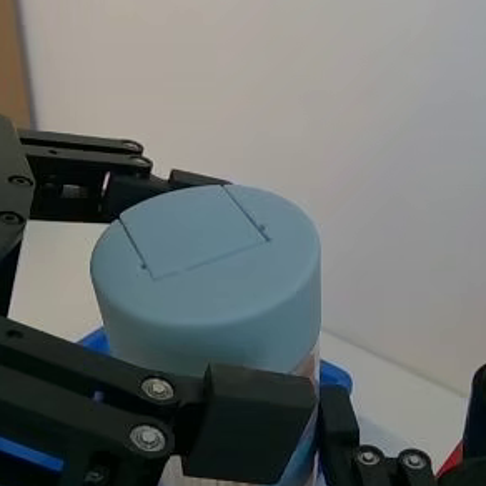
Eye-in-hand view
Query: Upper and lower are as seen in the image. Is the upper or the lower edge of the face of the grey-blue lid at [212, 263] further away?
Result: upper
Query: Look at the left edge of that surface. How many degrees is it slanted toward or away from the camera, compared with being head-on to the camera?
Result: away by 5 degrees
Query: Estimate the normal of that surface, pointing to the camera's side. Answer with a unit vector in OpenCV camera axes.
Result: (-0.03, -0.79, -0.61)
